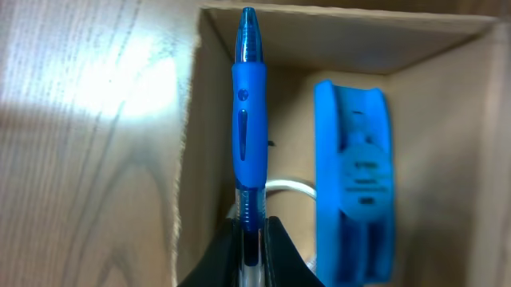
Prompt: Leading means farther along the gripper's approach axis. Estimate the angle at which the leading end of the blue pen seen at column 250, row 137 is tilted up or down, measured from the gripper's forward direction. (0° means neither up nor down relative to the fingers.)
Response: Up by 72 degrees.

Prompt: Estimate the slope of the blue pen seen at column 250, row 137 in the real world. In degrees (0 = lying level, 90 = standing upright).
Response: 4 degrees.

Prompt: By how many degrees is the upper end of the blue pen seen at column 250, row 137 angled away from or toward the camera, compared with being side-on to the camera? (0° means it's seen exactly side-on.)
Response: Toward by 7 degrees.

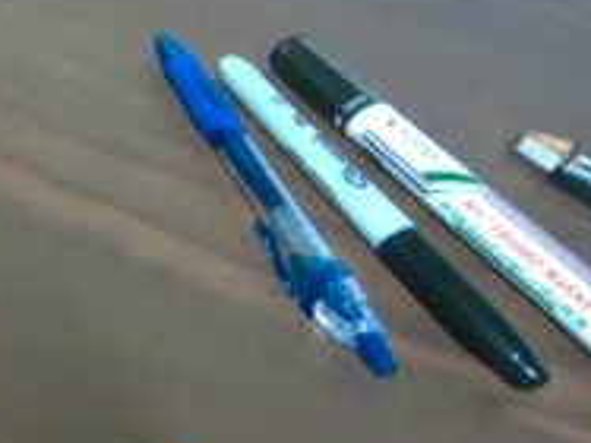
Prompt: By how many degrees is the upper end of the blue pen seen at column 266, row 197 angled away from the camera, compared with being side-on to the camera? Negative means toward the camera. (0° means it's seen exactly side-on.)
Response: 35

